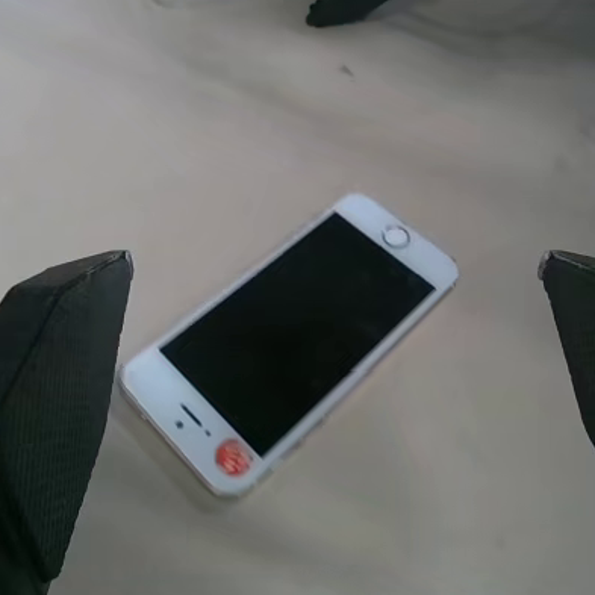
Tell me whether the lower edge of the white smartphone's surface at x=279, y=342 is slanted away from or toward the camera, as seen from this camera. Toward the camera
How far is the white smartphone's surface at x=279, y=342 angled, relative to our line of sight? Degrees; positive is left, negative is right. -6
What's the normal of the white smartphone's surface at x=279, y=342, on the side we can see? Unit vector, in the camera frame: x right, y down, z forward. x=0.11, y=-0.51, z=-0.85
